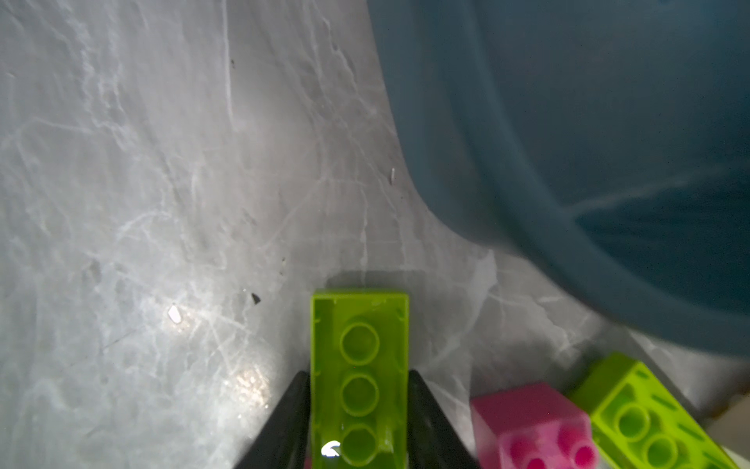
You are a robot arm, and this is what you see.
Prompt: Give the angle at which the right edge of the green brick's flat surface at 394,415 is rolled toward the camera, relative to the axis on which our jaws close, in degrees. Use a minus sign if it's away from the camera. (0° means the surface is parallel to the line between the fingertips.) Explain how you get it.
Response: Normal (right, down, forward): x=0.06, y=0.01, z=-1.00
Line between the fingertips: x=1.00, y=0.00, z=0.06
Result: 0

